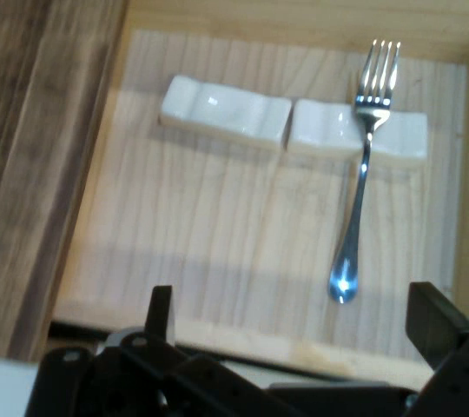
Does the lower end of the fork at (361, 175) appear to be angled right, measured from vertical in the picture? nope
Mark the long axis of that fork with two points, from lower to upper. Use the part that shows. (340, 303) and (385, 40)
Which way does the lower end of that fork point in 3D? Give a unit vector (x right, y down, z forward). (-0.18, 0.98, -0.06)
